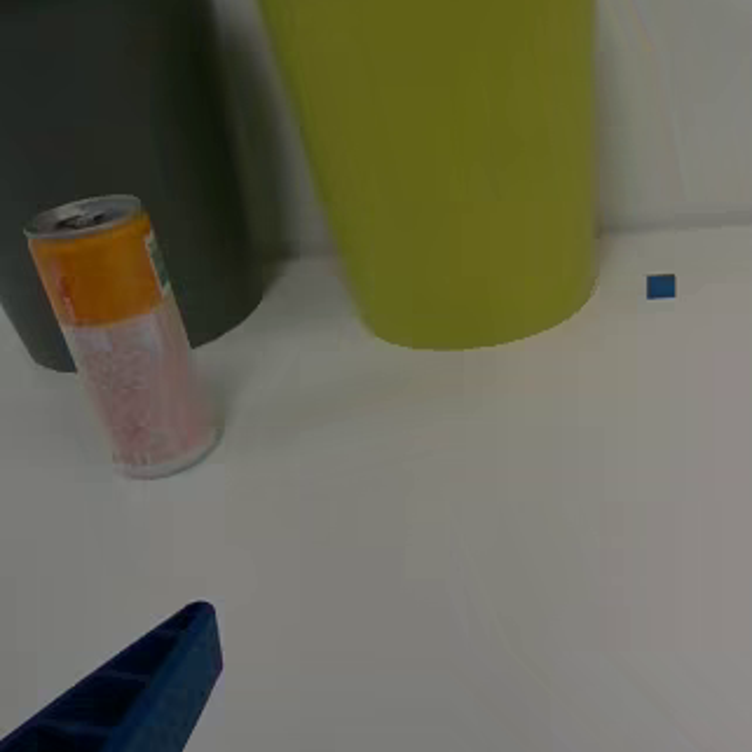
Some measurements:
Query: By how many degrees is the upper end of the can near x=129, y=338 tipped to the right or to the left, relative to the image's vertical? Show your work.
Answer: Ends: upper x=74, y=201; lower x=181, y=468
Result: 22° to the left.
